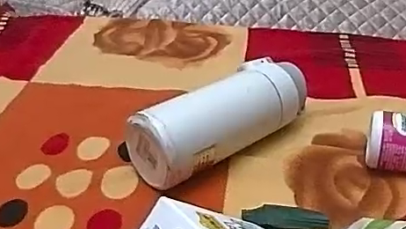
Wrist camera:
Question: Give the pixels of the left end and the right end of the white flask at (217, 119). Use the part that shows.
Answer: (131, 163) and (303, 76)

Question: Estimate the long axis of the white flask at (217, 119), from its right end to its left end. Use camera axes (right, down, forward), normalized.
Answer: (-0.75, 0.36, -0.56)

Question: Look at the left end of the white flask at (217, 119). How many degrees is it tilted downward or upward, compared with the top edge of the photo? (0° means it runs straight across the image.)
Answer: downward by 27 deg

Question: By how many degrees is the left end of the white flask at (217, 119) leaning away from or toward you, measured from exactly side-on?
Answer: toward me by 36 deg

